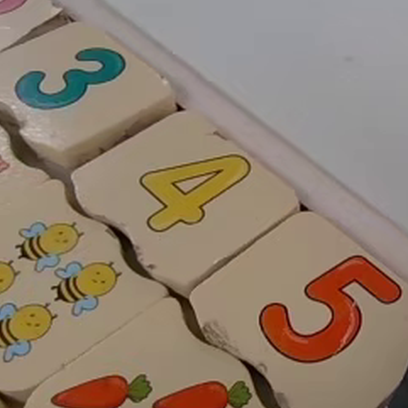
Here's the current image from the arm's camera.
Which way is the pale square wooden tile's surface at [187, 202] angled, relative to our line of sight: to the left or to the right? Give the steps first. Normal (right, down, forward): (-0.19, -0.67, -0.72)
Result: Left
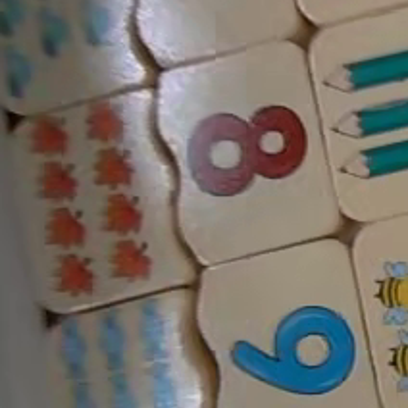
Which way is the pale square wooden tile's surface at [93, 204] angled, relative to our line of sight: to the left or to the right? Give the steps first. Normal (right, down, forward): (-0.55, -0.13, -0.83)
Result: Left
